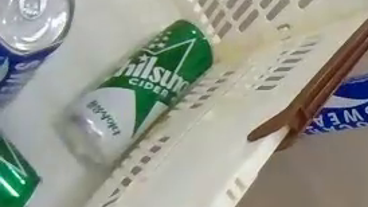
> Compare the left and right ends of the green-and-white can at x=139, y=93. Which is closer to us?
left
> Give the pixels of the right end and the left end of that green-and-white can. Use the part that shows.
x=203, y=34 and x=78, y=156
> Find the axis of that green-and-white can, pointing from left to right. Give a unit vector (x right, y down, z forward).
(0.61, -0.60, 0.51)
